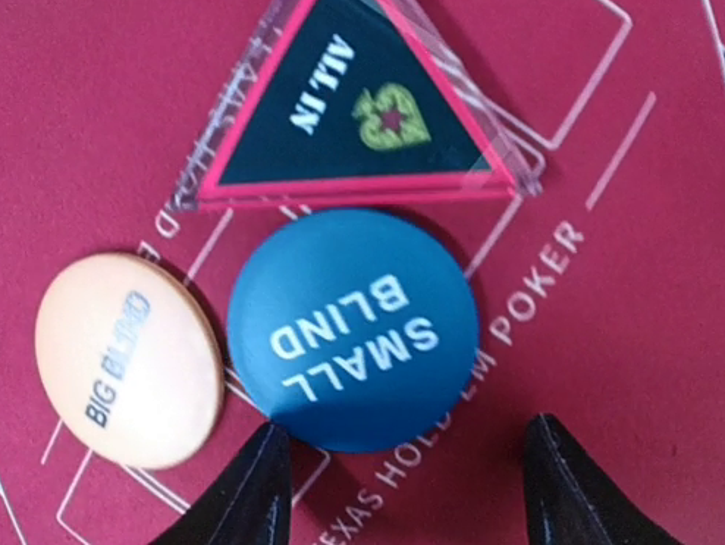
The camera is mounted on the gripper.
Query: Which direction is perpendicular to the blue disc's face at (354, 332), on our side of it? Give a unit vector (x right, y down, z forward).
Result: x=-0.09, y=0.12, z=-0.99
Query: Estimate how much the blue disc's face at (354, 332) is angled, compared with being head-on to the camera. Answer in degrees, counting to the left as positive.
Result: 6
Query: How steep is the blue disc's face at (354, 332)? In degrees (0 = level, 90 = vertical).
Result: 0°
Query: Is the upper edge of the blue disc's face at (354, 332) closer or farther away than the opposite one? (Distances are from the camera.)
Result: Closer
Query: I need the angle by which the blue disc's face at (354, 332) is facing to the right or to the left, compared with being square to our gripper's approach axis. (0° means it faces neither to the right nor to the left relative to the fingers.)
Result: 0°
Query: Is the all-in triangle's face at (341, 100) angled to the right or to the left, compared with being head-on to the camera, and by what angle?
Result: 7° to the left
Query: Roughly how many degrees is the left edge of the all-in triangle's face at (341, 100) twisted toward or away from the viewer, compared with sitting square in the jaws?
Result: 0°
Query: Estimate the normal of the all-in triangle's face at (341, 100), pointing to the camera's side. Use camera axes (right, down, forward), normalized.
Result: x=-0.08, y=0.15, z=-0.99
